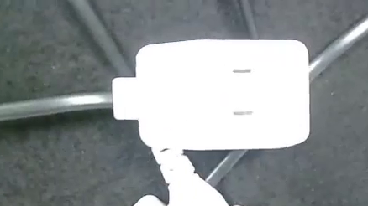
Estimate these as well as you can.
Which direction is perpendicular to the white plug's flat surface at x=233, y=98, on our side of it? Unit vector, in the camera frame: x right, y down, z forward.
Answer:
[0.13, 0.08, -0.99]
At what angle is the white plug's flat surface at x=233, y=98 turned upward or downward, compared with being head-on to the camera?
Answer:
down by 5°
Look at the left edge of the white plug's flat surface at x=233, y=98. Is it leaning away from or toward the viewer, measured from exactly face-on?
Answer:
toward
